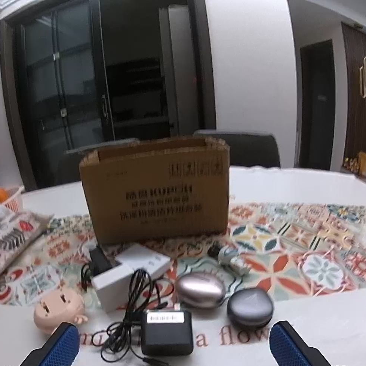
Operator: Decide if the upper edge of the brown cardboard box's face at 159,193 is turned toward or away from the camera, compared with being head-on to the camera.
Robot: Toward the camera
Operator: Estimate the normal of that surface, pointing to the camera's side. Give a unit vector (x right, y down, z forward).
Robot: x=0.13, y=0.34, z=-0.93
